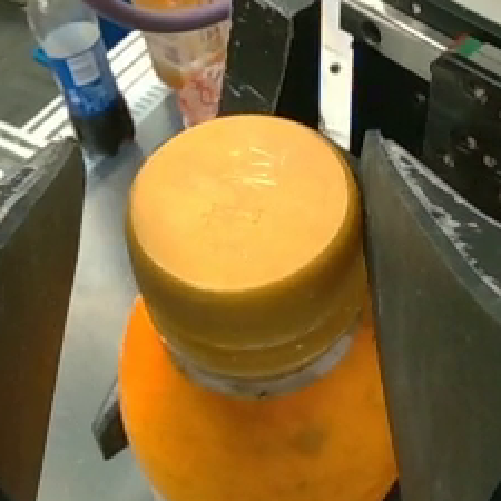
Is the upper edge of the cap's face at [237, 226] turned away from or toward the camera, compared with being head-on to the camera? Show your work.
Normal (right, down, forward): (-0.14, -0.59, -0.80)
Result: away from the camera
